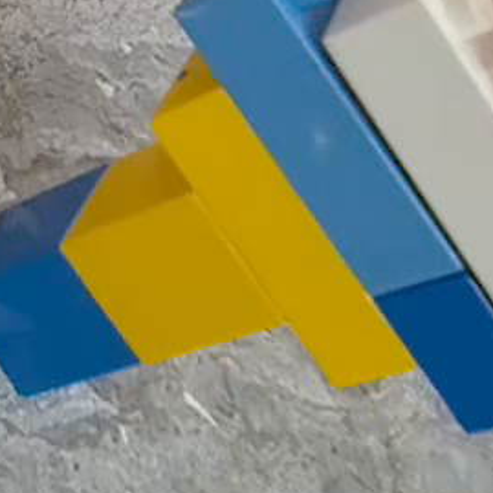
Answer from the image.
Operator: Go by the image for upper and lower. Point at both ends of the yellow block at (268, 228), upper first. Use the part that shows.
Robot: (163, 79) and (382, 390)
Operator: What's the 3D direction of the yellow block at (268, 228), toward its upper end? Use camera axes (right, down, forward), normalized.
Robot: (-0.55, -0.75, -0.36)
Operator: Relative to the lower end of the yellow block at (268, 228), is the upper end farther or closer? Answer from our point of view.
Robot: Closer
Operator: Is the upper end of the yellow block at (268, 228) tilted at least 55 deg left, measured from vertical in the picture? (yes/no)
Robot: No
